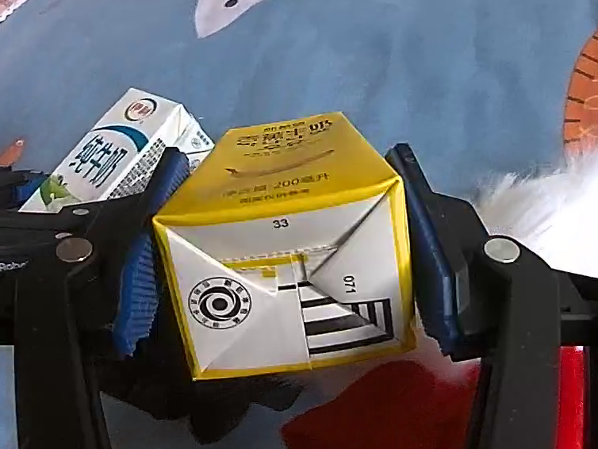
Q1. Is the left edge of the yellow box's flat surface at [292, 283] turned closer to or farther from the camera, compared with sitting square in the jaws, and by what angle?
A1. Farther by 3 degrees.

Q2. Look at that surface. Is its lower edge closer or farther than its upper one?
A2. Farther.

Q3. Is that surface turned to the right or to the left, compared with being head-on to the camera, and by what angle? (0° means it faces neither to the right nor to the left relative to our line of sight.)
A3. Left by 2 degrees.

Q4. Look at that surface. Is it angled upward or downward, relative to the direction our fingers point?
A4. Up.

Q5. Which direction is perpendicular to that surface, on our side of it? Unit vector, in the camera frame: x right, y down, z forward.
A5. (-0.01, 0.29, -0.96)

